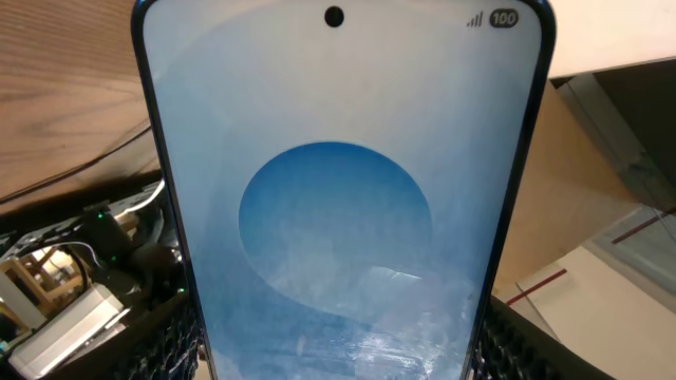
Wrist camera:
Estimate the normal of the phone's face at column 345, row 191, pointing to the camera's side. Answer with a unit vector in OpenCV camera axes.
(-0.05, 0.38, -0.92)
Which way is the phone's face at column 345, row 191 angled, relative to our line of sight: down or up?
down
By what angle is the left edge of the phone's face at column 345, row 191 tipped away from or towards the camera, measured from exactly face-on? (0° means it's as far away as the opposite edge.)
2 degrees away from the camera
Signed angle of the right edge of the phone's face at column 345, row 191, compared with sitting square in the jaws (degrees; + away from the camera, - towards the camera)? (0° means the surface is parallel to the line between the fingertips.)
-2
